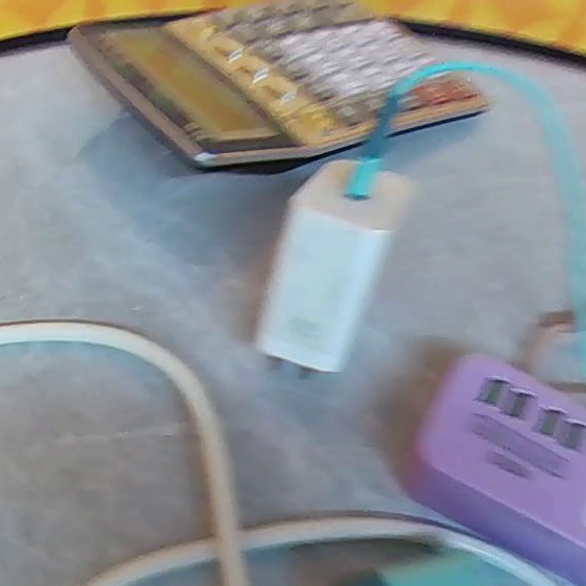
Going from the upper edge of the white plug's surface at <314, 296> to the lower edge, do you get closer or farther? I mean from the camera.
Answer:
farther
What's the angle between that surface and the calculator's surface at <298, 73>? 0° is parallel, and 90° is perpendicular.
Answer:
74°
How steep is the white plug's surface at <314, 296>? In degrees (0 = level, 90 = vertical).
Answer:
69°
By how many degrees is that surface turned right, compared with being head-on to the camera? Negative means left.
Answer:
-19
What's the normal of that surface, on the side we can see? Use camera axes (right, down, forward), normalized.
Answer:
x=-0.30, y=0.49, z=-0.82
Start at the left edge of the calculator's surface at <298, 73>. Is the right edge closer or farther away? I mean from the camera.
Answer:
farther away
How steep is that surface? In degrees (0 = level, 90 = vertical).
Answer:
6°
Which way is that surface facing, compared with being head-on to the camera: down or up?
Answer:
up
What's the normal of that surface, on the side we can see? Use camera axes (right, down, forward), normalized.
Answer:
x=0.17, y=-0.62, z=-0.77
